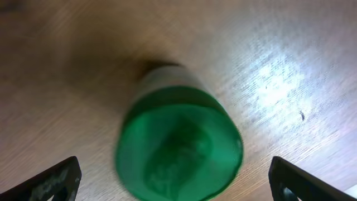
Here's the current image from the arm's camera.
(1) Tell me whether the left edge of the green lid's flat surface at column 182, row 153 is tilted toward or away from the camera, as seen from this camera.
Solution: Toward
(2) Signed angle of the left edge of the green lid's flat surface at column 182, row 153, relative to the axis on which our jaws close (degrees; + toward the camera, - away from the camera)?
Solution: 6
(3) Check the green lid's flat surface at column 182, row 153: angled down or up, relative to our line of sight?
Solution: Down
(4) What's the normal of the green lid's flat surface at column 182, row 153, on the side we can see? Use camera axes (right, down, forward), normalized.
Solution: [0.10, 0.37, -0.92]
